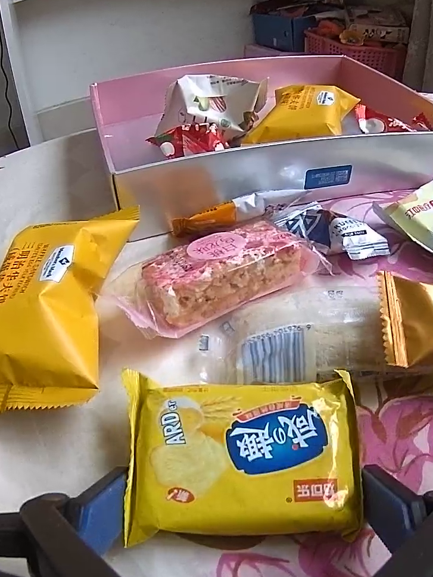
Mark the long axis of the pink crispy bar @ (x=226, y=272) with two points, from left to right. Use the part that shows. (x=139, y=308) and (x=314, y=239)
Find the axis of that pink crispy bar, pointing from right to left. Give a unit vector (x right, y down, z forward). [-0.89, 0.36, -0.29]
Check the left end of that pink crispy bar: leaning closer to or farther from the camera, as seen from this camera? closer
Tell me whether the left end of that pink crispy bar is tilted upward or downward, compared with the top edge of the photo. down
